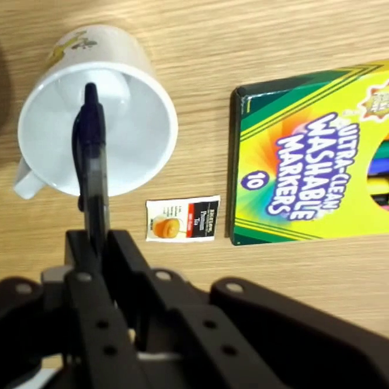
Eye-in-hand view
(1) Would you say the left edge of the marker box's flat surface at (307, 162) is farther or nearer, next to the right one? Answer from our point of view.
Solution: nearer
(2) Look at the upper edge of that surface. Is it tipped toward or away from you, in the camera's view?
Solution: toward
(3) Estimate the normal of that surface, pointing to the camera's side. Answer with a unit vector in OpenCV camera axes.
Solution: x=0.17, y=0.64, z=-0.75
